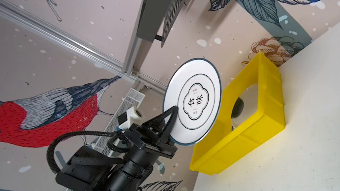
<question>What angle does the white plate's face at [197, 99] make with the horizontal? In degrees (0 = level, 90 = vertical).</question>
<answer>34 deg</answer>
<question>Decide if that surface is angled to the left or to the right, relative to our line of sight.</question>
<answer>left</answer>
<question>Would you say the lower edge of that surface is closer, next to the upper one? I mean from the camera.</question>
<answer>yes</answer>
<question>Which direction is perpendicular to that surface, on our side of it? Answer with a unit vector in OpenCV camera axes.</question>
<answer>x=-0.74, y=-0.27, z=-0.61</answer>
